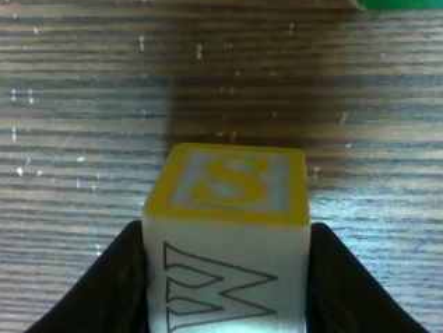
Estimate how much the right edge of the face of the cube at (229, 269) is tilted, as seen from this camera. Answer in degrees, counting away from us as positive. -7
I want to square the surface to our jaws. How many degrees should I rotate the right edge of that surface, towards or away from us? Turn it away from us by 4 deg.
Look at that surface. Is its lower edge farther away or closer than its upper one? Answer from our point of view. Farther away.
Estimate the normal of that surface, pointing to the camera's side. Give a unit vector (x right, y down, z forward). [-0.11, 0.41, -0.90]
